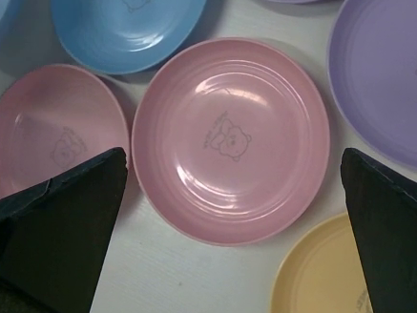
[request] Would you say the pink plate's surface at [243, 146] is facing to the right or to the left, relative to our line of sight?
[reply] To the left
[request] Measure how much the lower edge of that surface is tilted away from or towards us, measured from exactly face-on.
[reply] 0 degrees
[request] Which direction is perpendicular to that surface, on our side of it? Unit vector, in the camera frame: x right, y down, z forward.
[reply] (-0.36, 0.03, -0.93)
